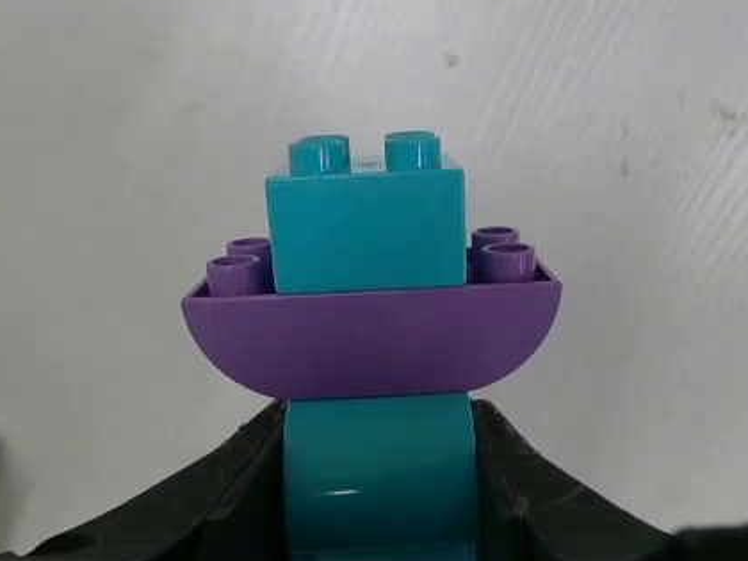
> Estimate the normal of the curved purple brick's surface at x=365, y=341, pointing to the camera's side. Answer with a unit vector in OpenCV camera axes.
(-0.02, 0.34, -0.94)
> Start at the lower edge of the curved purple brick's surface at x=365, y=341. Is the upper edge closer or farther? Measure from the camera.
Closer
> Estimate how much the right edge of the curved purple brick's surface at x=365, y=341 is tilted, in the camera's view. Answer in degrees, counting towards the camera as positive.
2
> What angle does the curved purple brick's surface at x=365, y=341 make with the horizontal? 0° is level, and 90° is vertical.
8 degrees
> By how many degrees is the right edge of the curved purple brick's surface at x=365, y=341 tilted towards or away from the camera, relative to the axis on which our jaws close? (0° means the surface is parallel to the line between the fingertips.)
Away from the camera by 2 degrees
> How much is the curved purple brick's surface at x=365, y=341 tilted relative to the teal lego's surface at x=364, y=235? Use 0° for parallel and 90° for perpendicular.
8 degrees
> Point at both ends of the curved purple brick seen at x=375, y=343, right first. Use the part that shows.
x=562, y=335 and x=184, y=352
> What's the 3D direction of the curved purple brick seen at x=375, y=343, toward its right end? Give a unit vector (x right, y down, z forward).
(1.00, -0.04, -0.03)
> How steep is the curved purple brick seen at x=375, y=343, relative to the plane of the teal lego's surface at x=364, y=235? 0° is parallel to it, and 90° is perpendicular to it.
0 degrees
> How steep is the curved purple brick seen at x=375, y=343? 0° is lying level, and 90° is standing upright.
4 degrees
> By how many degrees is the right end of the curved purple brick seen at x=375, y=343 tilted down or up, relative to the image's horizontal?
Up by 2 degrees
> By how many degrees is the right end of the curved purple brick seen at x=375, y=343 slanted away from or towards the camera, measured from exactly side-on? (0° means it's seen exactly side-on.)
Towards the camera by 2 degrees
